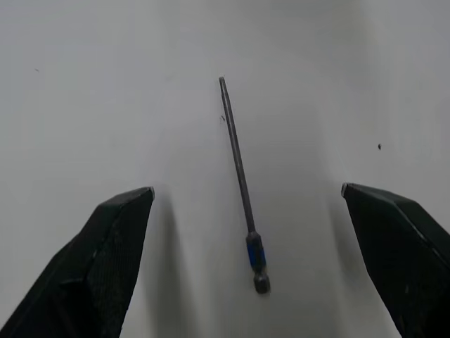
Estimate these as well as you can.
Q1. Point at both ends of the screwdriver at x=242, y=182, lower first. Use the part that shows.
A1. x=264, y=293 and x=221, y=76

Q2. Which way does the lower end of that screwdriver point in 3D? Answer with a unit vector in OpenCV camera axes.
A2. [0.18, 0.97, -0.18]

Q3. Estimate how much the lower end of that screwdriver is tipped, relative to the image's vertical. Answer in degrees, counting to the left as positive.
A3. -11

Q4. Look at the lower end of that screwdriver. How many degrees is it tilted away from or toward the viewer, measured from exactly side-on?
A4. 8° toward

